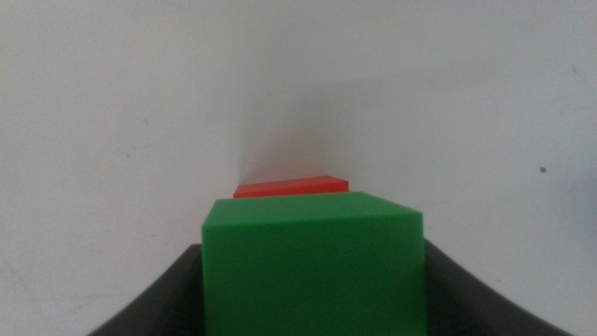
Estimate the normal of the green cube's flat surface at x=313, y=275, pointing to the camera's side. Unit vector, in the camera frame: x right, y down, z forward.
[0.12, -0.08, -0.99]
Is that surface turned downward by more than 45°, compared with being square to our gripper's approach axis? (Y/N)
N
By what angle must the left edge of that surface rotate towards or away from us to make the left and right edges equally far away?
Turn it away from us by 9°.
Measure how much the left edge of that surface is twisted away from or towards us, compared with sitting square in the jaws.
Towards us by 8°.
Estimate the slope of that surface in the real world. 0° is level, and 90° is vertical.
5°.
